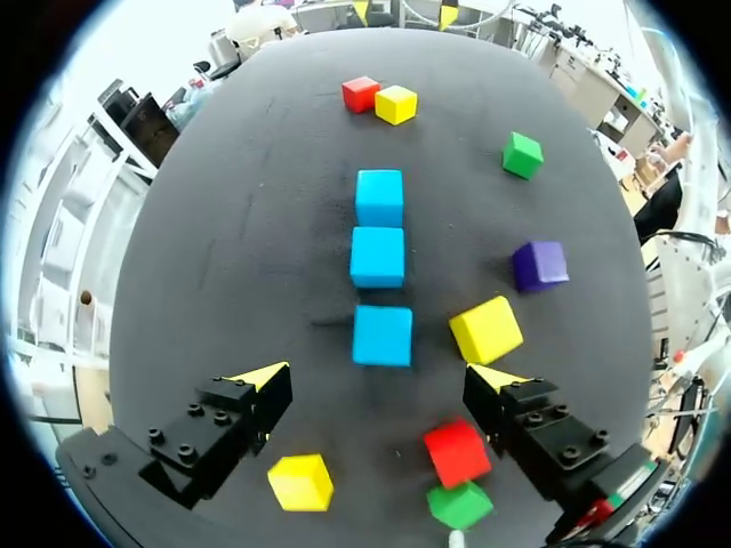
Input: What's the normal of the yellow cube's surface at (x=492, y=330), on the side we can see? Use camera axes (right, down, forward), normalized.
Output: x=-0.07, y=-0.30, z=-0.95
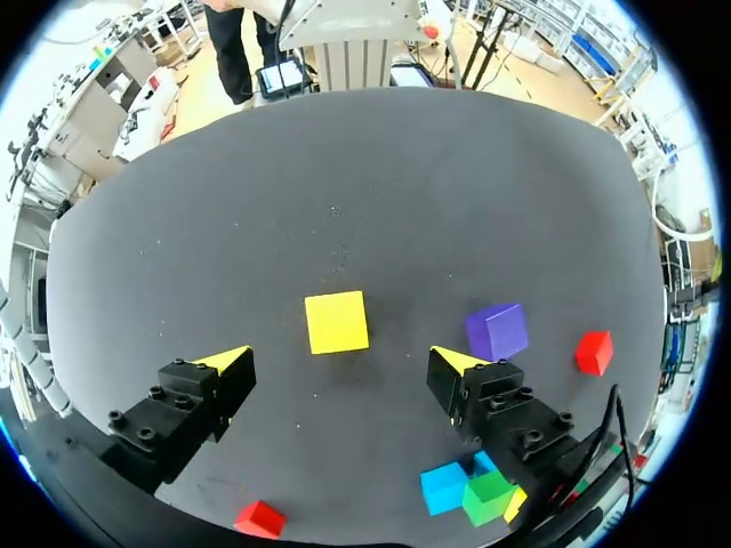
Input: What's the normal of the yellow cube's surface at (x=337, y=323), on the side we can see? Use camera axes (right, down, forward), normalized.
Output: x=0.03, y=-0.13, z=-0.99
